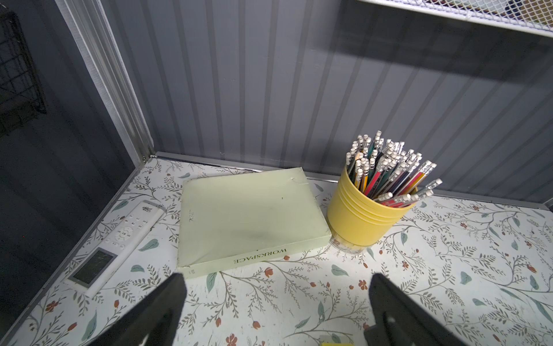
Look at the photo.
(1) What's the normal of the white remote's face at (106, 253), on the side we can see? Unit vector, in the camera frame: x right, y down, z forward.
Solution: (0.13, -0.69, -0.71)
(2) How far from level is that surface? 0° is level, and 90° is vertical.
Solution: 1°
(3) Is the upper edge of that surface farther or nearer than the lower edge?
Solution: Farther
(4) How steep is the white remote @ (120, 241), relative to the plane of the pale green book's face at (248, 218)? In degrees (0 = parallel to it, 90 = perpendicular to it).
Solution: 1°
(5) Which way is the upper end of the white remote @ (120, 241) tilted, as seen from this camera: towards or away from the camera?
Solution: Away from the camera
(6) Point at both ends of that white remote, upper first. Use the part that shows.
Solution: (155, 204) and (75, 290)
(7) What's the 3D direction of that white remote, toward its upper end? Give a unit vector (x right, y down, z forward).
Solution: (0.31, -0.64, 0.70)
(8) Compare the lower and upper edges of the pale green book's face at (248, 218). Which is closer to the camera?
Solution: The lower edge
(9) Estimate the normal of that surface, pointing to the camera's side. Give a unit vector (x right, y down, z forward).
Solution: (0.13, -0.68, -0.72)
